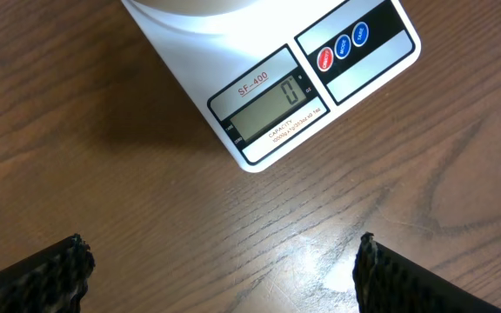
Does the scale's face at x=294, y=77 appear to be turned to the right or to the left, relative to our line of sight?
To the right.

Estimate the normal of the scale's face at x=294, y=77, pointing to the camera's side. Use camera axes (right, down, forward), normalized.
(0.12, 0.12, -0.99)

